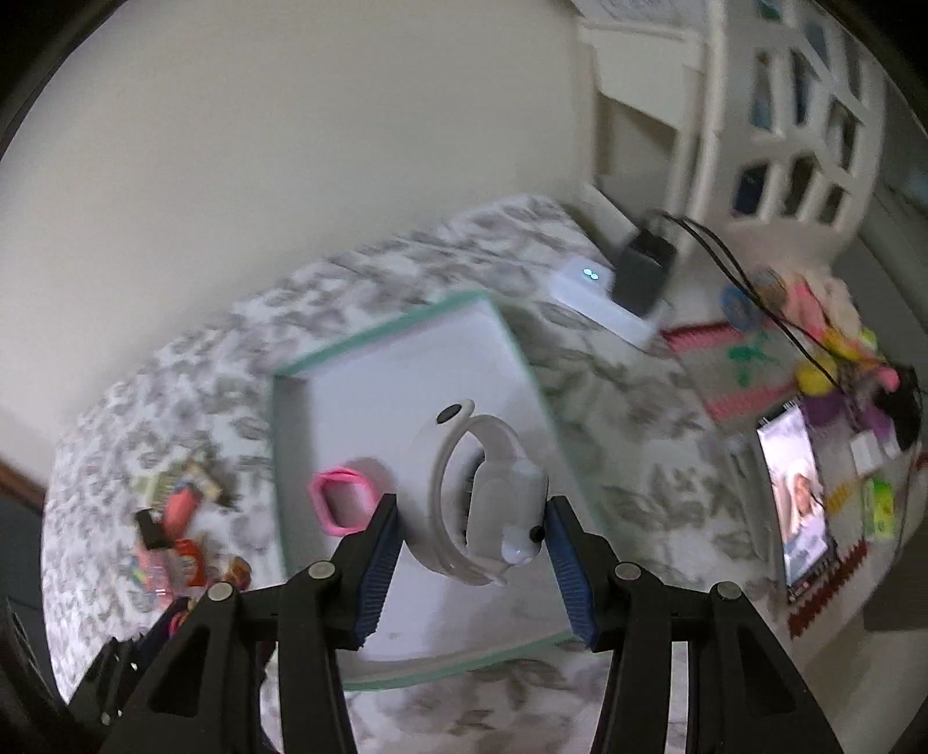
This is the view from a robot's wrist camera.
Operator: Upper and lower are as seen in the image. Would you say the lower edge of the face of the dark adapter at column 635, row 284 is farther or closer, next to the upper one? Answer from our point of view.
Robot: farther
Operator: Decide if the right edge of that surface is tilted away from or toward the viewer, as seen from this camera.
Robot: toward the viewer
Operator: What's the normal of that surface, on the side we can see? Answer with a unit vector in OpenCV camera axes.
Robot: [-0.66, 0.68, -0.31]
